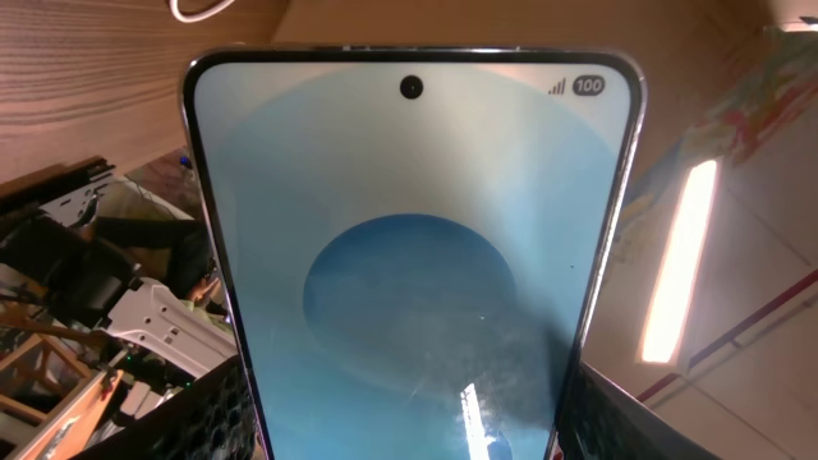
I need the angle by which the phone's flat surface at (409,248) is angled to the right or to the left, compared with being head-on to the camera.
0 deg
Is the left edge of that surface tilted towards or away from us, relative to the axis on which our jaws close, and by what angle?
0 deg
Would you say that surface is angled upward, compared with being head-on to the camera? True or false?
false
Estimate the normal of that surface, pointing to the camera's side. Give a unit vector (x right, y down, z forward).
[-0.01, 0.42, -0.91]
